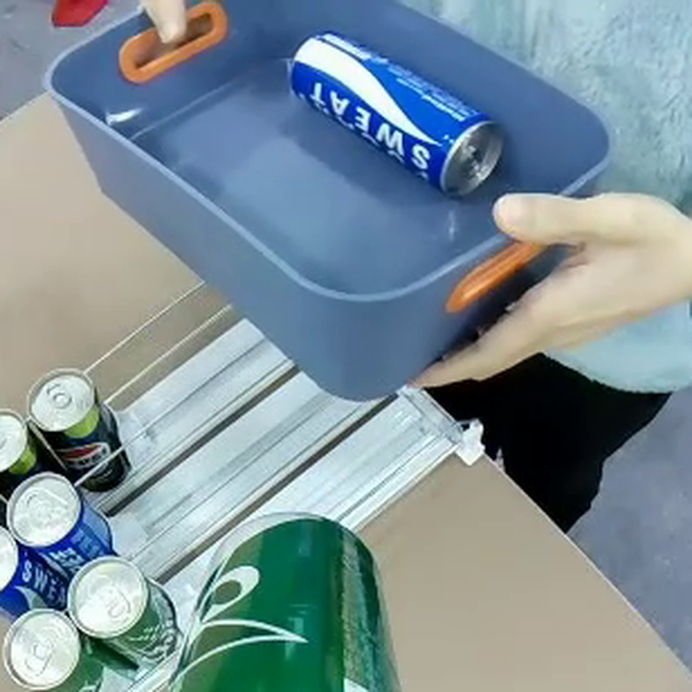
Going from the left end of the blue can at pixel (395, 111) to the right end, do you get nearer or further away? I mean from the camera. nearer
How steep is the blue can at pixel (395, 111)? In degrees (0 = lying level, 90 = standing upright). 1°
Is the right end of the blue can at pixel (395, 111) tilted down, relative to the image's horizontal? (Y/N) Y
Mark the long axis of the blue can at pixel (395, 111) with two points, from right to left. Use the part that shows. (490, 174) and (296, 52)
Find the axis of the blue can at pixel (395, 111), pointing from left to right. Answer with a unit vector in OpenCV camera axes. x=0.68, y=0.60, z=-0.41
